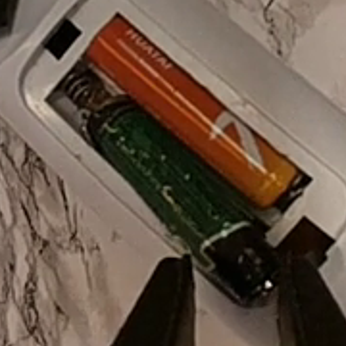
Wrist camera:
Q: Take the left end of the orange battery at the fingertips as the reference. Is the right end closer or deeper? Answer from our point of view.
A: Closer.
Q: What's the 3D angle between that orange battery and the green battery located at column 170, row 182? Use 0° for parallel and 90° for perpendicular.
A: 7 deg.
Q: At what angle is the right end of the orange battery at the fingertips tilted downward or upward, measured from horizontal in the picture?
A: Down by 40 deg.
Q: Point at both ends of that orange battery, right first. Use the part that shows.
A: column 294, row 198 and column 98, row 34
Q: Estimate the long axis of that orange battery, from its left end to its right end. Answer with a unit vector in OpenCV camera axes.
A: [0.74, 0.65, -0.16]
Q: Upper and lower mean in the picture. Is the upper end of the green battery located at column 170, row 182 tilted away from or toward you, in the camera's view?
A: Away.
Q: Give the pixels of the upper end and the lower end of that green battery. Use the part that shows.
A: column 72, row 71 and column 273, row 288
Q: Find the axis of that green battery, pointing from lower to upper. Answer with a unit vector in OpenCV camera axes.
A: [-0.66, -0.72, 0.22]
